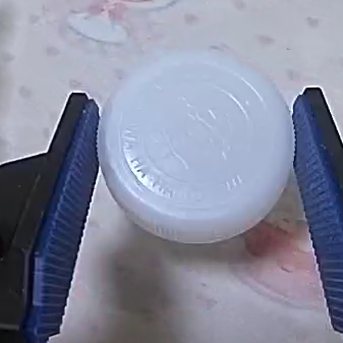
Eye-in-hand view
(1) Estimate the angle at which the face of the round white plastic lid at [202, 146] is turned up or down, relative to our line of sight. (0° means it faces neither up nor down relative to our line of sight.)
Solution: up by 17°
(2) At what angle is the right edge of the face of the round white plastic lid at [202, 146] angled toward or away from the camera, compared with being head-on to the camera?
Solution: 0°
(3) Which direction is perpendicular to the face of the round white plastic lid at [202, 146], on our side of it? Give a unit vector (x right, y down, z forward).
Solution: (-0.05, -0.25, -0.97)
